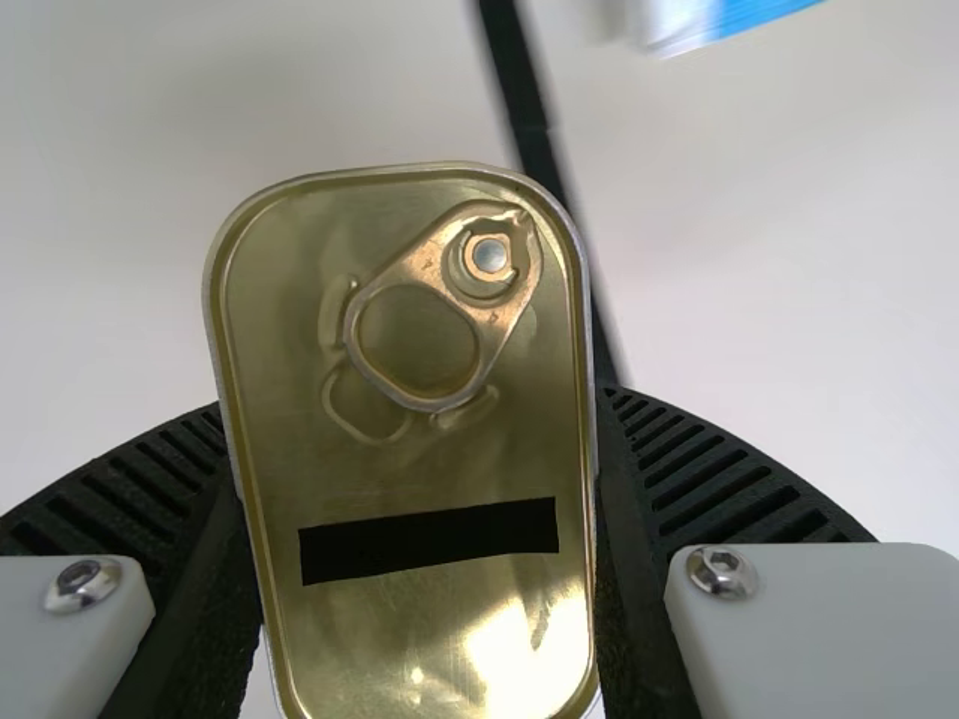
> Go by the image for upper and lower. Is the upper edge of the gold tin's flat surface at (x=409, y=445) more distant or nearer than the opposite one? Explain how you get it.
Normal (right, down, forward): [0.10, 0.12, -0.99]
Result: Nearer.
